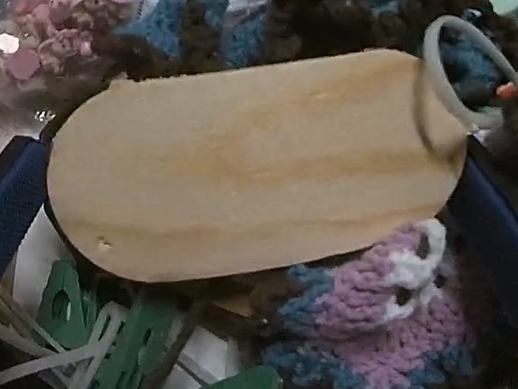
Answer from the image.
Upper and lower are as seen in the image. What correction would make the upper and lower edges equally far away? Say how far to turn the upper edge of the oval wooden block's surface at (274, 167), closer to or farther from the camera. Turn it farther from the camera by 2°.
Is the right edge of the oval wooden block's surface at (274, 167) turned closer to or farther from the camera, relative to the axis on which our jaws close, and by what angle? Closer to the camera by 4°.
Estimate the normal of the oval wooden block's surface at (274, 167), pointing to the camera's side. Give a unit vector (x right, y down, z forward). [-0.02, 0.10, -1.00]
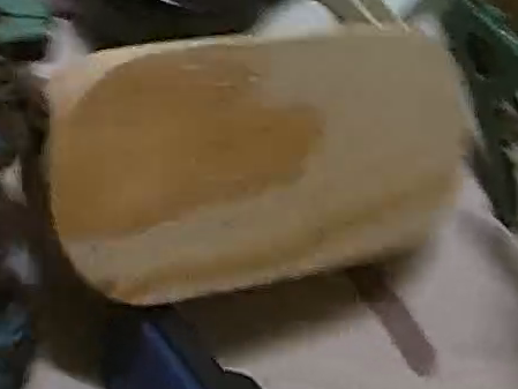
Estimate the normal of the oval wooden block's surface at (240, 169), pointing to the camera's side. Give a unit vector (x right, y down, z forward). [0.47, 0.17, -0.86]
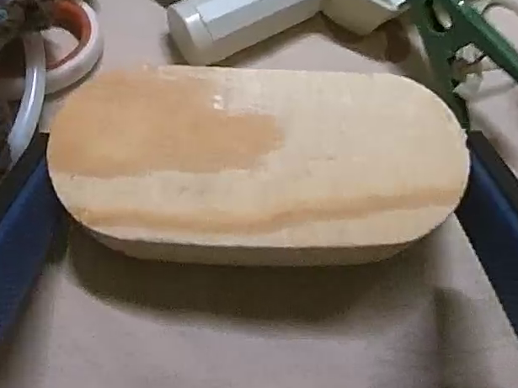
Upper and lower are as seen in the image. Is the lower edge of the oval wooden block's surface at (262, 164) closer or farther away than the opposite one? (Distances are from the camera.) Closer.
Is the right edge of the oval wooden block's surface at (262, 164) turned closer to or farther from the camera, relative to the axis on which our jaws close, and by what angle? Farther from the camera by 3°.
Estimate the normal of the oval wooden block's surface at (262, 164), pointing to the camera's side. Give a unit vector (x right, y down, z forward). [0.07, -0.21, -0.98]
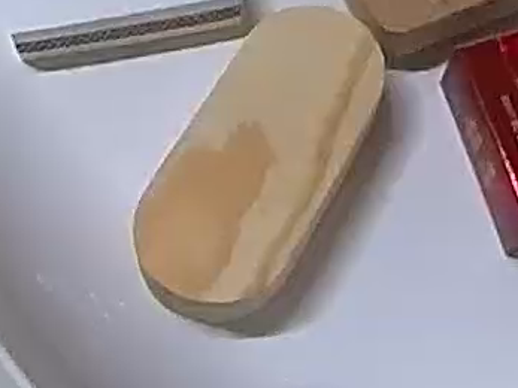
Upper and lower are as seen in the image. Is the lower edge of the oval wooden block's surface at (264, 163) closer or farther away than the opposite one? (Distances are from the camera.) Closer.
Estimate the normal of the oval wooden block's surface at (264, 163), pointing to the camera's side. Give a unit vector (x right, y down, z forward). [0.07, -0.32, -0.94]
